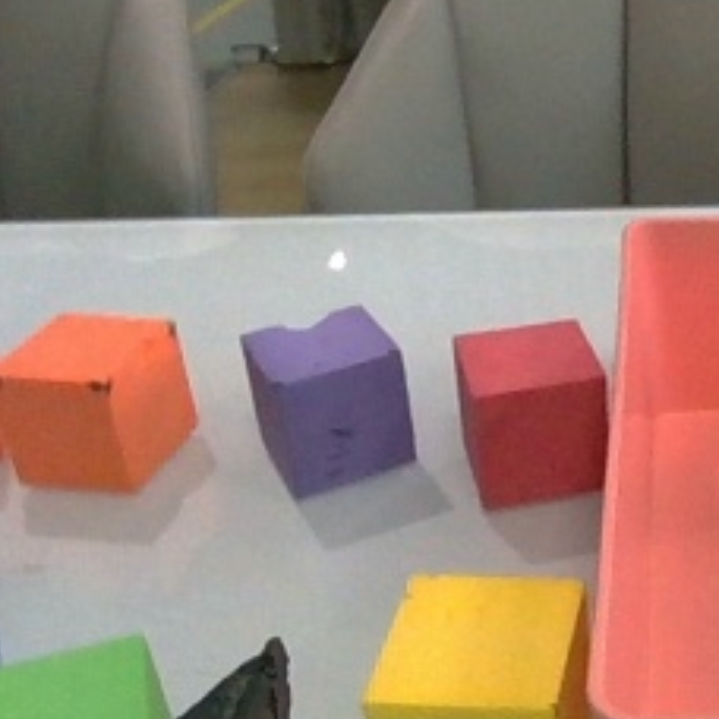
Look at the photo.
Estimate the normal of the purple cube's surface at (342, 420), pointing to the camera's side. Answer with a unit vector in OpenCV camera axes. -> [0.31, 0.45, -0.84]
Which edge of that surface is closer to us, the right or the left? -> The left edge
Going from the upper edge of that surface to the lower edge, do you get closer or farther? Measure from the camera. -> Farther
